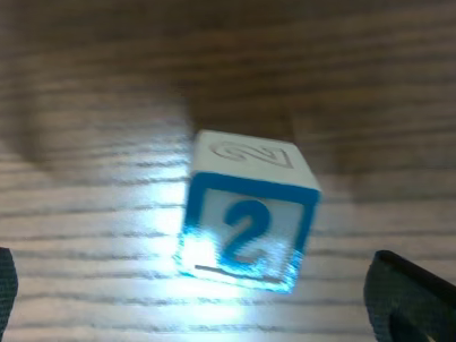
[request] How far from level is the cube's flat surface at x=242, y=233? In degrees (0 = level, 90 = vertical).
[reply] 2°.
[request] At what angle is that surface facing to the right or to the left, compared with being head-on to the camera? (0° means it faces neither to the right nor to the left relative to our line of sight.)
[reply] 4° right.
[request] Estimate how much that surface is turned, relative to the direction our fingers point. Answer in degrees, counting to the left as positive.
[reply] 4
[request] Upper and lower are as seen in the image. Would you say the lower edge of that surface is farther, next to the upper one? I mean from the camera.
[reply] Yes.
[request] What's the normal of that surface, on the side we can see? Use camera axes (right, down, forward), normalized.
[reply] (0.04, 0.37, -0.93)
